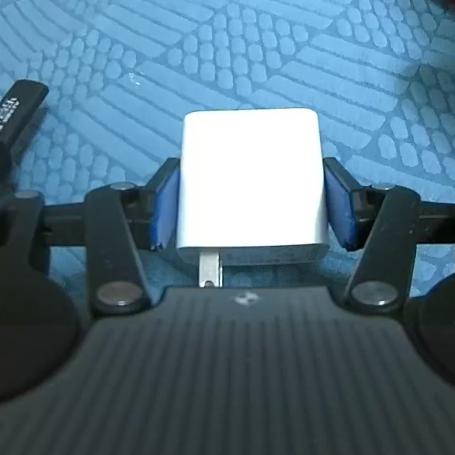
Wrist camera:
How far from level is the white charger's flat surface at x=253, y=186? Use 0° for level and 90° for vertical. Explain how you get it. Normal (right, down, forward): (-0.08, -0.29, -0.95)
Up: (-0.14, -0.30, -0.94)
Result: 4°
